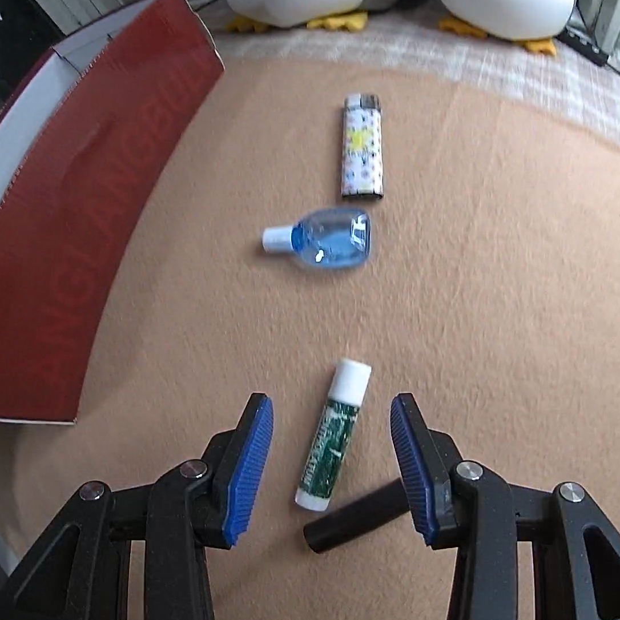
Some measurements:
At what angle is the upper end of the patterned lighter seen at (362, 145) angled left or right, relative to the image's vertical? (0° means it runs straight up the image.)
0 degrees.

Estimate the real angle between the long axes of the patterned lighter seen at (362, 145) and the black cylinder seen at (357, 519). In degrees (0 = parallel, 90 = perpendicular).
56 degrees.

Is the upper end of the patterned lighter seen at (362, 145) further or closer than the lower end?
Further.

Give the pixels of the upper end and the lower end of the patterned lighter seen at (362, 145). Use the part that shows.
(362, 93) and (361, 198)

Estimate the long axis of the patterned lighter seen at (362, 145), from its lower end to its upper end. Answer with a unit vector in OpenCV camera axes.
(0.07, -0.97, 0.25)

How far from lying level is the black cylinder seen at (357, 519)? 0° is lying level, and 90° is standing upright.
2 degrees.

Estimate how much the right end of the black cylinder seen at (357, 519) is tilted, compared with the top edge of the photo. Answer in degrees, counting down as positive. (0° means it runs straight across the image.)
-27

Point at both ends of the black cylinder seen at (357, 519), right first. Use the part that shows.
(408, 492) and (306, 543)

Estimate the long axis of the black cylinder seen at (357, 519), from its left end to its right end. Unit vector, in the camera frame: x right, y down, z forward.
(0.85, -0.52, -0.04)

